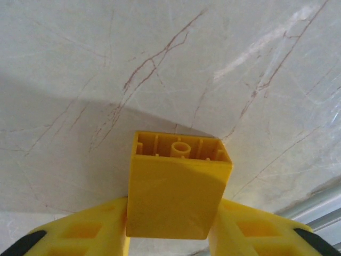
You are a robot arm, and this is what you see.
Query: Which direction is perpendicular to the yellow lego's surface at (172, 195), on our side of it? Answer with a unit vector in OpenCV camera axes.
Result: (0.03, 0.47, -0.88)
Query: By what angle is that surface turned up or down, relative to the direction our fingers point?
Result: down by 3°
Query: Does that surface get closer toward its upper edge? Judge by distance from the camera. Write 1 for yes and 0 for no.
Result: 1
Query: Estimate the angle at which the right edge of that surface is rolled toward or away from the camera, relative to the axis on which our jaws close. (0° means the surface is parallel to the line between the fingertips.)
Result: away from the camera by 1°
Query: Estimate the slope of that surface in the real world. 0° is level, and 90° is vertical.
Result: 2°
